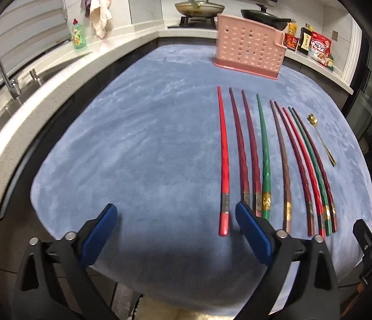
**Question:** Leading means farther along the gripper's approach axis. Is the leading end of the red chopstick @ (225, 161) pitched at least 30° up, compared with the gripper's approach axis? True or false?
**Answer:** True.

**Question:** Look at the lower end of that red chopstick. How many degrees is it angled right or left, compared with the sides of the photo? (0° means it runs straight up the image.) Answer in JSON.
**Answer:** {"direction": "right", "degrees": 2}

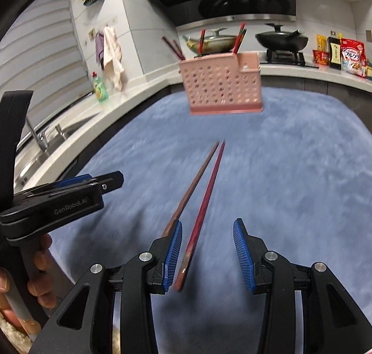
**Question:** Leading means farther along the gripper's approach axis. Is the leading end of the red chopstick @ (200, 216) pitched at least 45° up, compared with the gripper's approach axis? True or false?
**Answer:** False.

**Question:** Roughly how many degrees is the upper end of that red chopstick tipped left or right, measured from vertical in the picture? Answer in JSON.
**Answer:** {"direction": "right", "degrees": 18}

